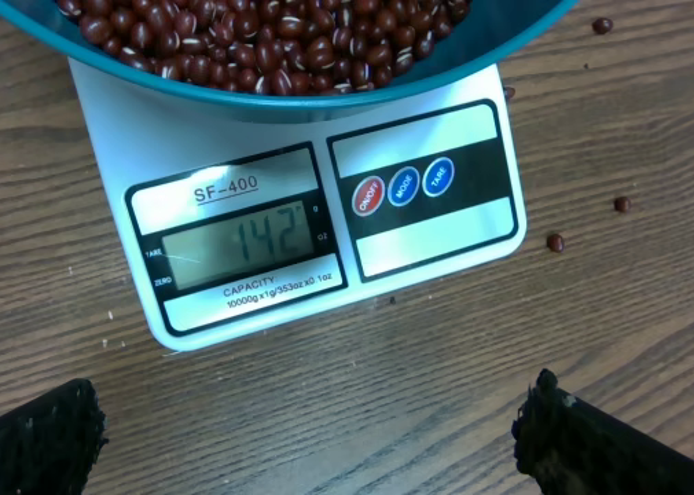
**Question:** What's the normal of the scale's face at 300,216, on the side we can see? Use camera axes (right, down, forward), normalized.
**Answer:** x=0.21, y=0.10, z=-0.97

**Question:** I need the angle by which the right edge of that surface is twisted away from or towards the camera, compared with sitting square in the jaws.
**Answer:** Away by 9 degrees

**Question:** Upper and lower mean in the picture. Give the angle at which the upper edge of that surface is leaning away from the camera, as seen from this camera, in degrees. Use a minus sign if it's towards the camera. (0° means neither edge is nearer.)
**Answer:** -2

